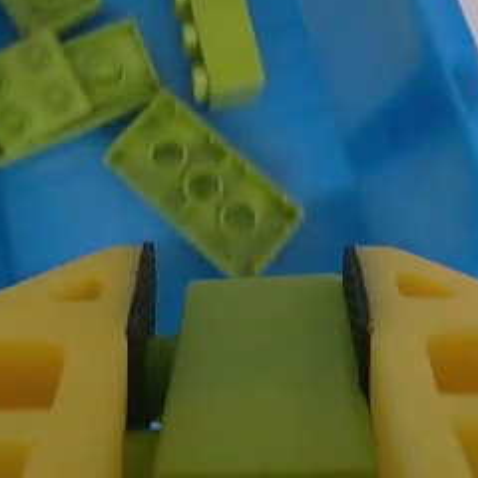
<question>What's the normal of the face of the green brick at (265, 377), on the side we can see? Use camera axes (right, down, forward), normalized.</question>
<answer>x=-0.01, y=-0.75, z=-0.66</answer>
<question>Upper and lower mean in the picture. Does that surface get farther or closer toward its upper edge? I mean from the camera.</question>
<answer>farther</answer>
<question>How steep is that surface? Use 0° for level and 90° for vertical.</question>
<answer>45 degrees</answer>
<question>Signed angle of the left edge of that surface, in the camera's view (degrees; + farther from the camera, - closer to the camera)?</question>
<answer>-1</answer>
